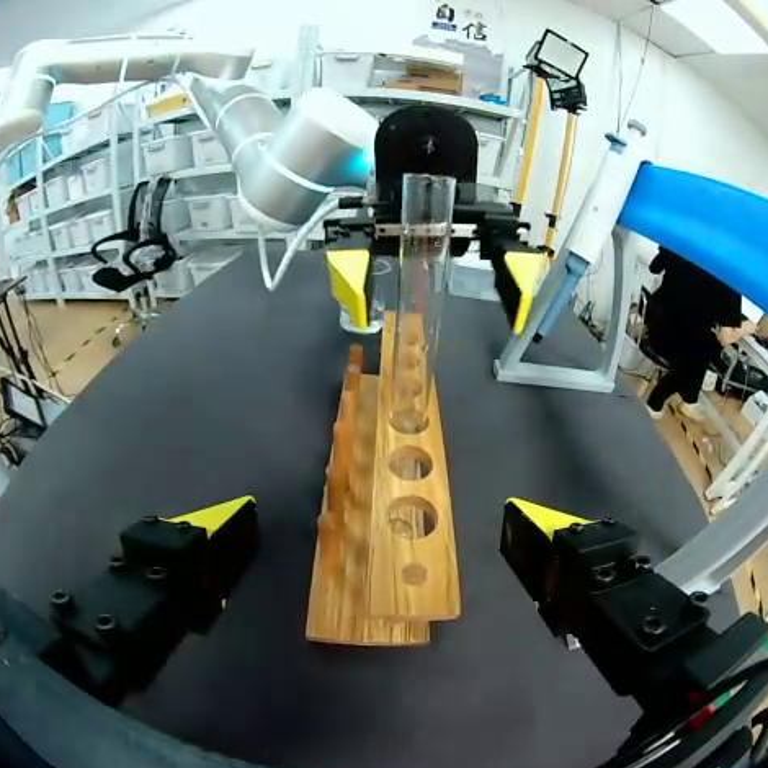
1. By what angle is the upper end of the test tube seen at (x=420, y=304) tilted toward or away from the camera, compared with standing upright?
6 deg away.
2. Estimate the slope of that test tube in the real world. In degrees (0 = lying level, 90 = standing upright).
84 deg.
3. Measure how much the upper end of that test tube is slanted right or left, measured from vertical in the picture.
5 deg right.
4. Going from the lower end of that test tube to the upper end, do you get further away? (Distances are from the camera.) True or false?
False.
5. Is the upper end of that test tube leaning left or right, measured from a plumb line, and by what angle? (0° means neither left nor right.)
2 deg left.
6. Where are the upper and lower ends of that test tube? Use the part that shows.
(x=431, y=175) and (x=407, y=433)
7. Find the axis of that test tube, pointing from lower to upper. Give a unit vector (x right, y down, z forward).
x=0.05, y=-0.85, z=-0.52
